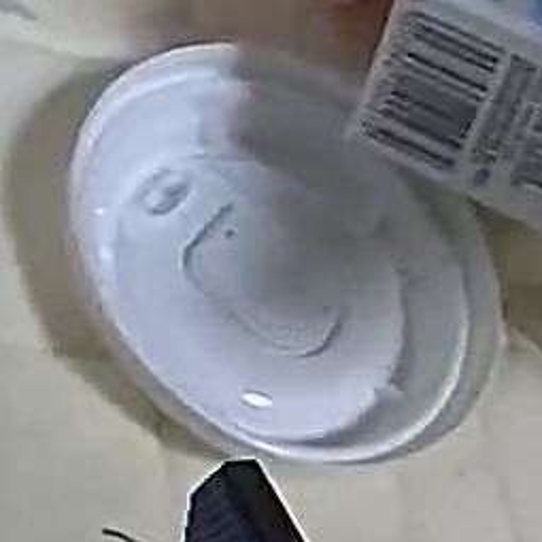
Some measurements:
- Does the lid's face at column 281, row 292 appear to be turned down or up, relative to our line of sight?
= up
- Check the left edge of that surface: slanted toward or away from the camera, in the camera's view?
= toward
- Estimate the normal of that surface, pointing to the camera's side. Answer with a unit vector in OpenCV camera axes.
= x=0.46, y=-0.51, z=-0.73
